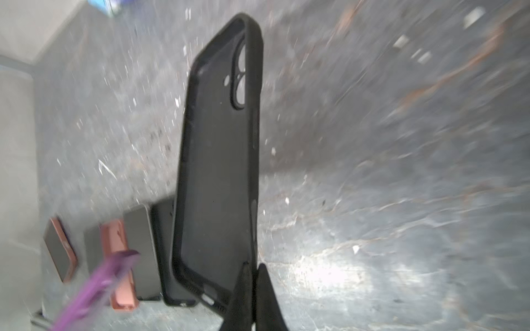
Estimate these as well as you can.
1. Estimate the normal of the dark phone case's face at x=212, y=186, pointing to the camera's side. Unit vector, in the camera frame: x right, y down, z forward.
(-0.61, -0.10, -0.78)
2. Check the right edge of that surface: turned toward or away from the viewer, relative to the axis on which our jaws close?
toward the viewer
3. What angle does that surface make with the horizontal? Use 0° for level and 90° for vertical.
16°
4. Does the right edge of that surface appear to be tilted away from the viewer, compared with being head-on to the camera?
no
